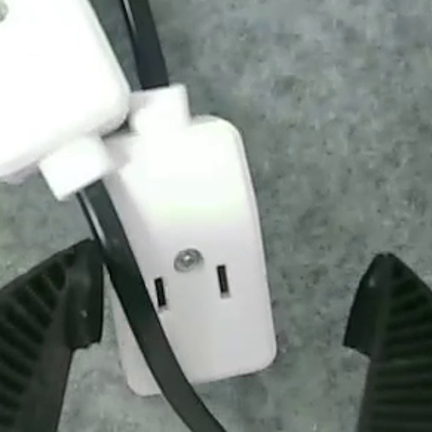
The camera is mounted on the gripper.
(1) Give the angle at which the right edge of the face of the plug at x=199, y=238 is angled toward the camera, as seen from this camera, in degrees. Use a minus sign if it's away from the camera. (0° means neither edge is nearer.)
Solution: -6
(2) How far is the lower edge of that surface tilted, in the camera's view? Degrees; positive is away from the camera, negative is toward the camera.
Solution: 18
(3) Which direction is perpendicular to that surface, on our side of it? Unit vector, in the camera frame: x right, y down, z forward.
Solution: x=0.12, y=0.28, z=-0.95
